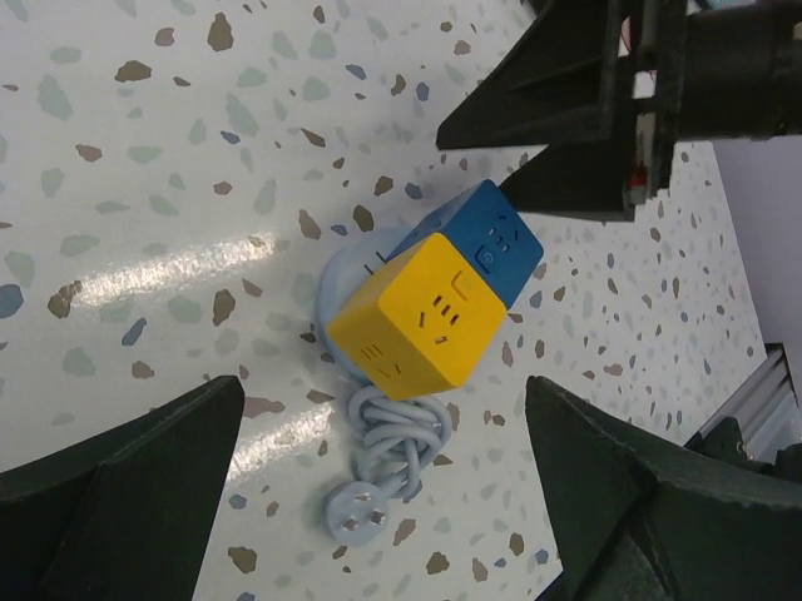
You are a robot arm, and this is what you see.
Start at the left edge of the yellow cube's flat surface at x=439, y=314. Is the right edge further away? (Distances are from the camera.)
yes
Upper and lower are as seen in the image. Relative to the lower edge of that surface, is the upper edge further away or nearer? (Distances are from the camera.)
further away
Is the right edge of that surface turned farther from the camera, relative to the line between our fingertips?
yes
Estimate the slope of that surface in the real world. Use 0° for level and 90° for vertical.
7 degrees
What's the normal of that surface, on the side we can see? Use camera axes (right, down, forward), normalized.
(0.55, -0.23, -0.81)
